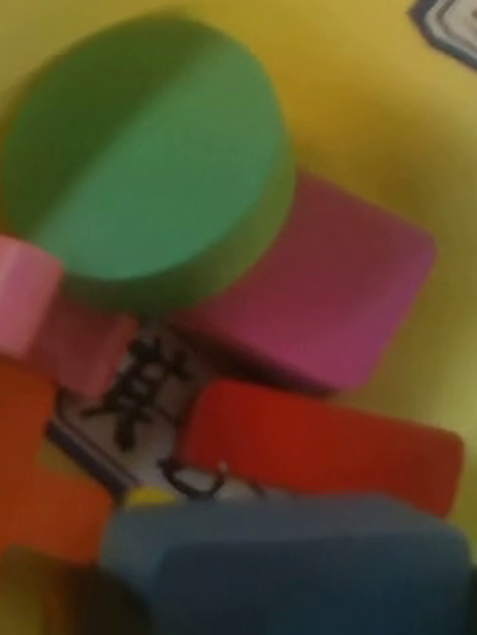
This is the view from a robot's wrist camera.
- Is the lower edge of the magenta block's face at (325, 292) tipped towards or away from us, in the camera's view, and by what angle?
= 8° towards.
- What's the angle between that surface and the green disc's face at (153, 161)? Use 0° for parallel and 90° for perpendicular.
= 7°.
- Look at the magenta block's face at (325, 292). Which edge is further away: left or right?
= Right.
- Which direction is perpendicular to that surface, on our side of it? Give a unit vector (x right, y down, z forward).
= x=0.19, y=-0.12, z=-0.97
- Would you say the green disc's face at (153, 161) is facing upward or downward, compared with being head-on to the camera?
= Up.
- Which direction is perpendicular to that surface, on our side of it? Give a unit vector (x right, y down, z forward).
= x=0.08, y=-0.18, z=-0.98
